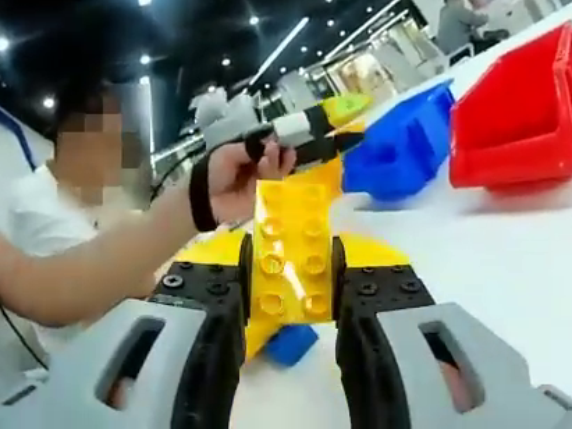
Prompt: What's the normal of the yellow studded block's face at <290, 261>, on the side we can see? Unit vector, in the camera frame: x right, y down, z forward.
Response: (-0.03, -0.50, -0.87)

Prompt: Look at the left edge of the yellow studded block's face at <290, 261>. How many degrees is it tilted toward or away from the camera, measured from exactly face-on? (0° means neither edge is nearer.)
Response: 1° away

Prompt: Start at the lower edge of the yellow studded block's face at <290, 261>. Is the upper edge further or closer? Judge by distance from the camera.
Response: further

